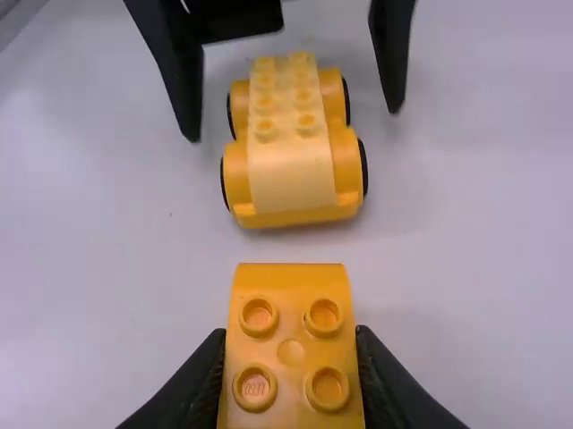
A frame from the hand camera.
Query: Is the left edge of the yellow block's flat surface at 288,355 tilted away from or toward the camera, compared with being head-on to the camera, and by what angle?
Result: 0°
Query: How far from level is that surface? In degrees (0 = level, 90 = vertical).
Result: 7°
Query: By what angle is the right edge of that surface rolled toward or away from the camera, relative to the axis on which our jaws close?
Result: Away from the camera by 1°
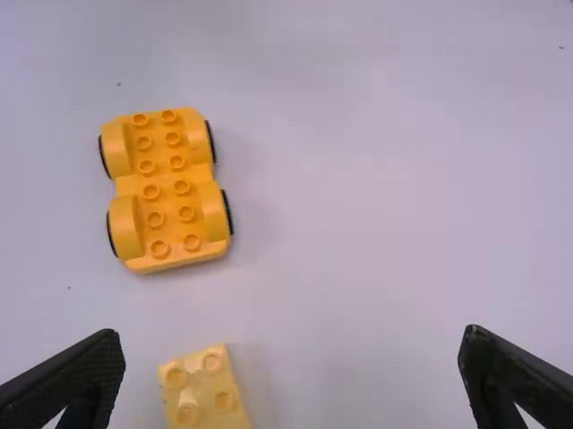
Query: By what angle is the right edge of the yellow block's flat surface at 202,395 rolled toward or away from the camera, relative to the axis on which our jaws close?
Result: Away from the camera by 14°
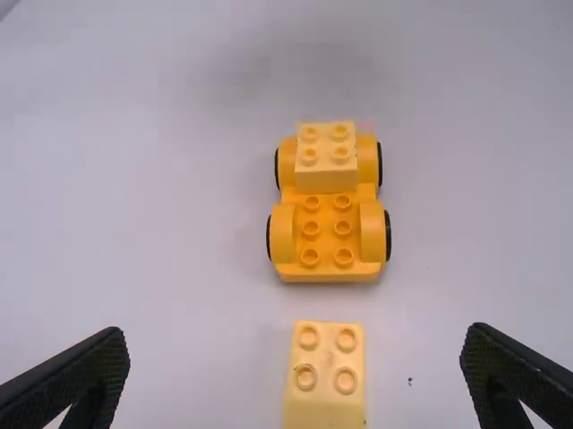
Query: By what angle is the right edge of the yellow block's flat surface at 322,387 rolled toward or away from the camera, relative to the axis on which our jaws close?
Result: Toward the camera by 8°
